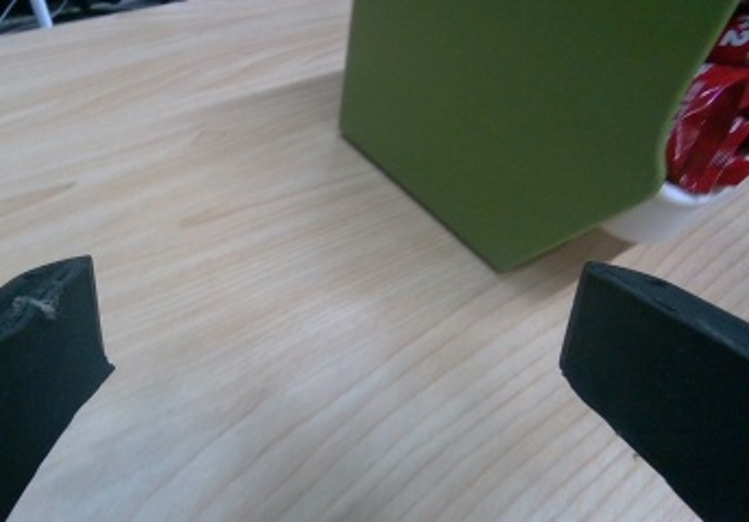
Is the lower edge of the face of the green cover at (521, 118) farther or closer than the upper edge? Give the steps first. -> Normal (right, down, forward): (-0.79, 0.34, -0.51)
Result: farther
